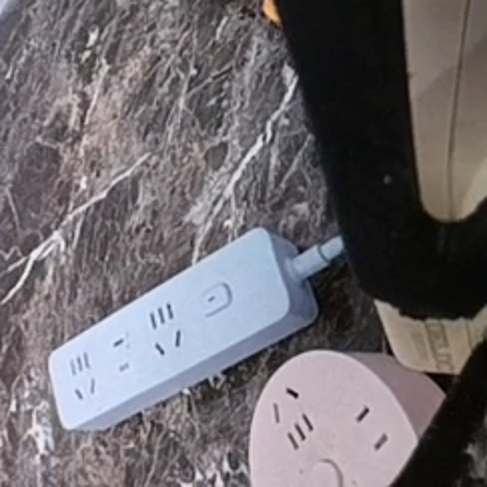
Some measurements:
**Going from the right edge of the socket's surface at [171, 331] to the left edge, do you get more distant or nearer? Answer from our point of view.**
more distant

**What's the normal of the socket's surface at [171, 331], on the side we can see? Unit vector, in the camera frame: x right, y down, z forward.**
x=-0.61, y=-0.18, z=-0.77

